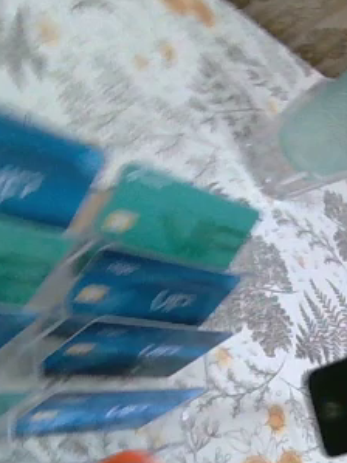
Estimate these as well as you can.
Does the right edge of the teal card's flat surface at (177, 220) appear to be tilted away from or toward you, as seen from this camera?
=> away
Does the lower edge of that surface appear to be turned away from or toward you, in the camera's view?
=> away
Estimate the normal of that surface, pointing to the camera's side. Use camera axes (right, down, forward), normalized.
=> (0.51, 0.49, -0.70)
